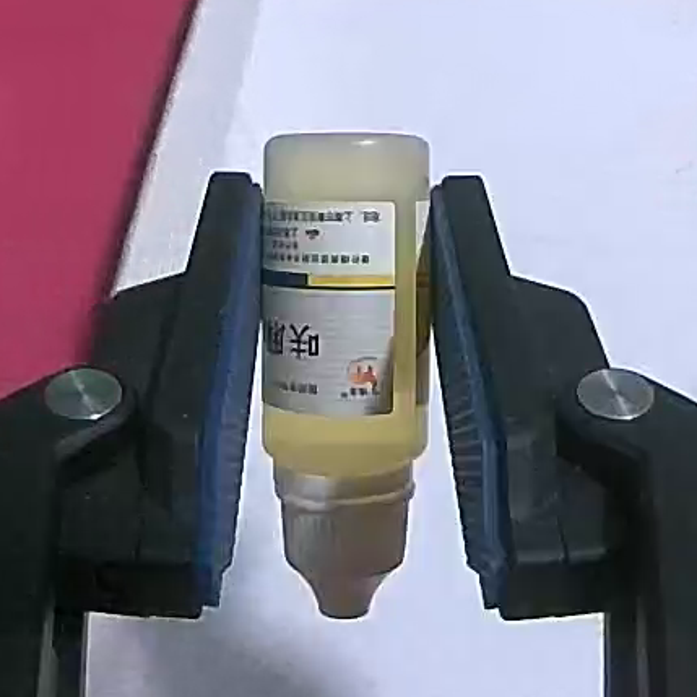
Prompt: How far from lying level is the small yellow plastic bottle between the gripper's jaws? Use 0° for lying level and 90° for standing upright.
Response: 45 degrees

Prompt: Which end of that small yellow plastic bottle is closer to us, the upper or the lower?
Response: The upper end

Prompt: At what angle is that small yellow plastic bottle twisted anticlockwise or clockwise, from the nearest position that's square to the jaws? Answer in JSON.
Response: {"direction": "anticlockwise", "degrees": 2}

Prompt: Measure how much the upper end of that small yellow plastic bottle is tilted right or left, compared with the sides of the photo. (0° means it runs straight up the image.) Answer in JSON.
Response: {"direction": "left", "degrees": 2}

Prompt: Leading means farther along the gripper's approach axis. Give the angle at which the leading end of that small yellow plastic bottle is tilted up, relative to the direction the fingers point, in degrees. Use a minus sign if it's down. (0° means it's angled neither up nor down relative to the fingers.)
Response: 68

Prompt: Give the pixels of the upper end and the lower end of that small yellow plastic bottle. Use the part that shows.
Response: (335, 133) and (351, 616)

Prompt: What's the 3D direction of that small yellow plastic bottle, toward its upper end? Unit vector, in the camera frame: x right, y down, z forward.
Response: x=-0.03, y=-0.97, z=-0.25

